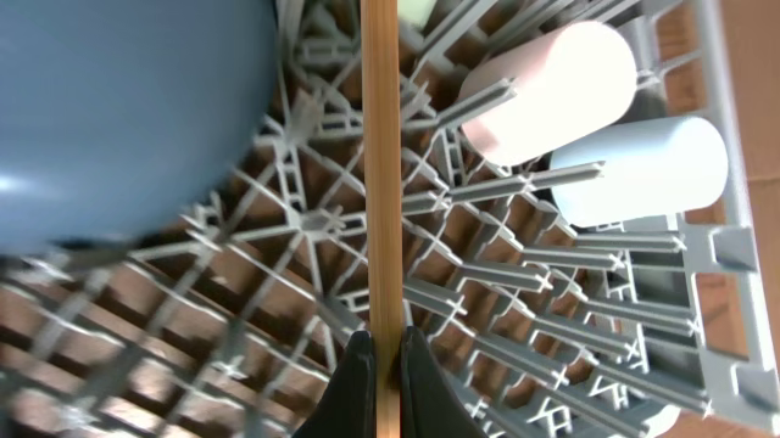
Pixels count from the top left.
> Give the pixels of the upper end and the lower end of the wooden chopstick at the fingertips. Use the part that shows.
<380, 0> and <388, 437>
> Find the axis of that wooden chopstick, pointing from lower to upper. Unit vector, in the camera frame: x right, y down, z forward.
x=-0.02, y=-0.99, z=-0.12
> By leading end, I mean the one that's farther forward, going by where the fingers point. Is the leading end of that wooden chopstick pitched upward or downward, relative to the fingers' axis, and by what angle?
Upward by 72°.
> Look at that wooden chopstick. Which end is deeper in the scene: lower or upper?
The lower end.
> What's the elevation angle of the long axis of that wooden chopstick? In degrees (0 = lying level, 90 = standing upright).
5°.
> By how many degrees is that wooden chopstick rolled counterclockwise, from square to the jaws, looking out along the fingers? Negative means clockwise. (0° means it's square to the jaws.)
1
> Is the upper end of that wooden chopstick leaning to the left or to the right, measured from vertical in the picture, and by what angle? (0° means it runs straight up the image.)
To the left by 1°.
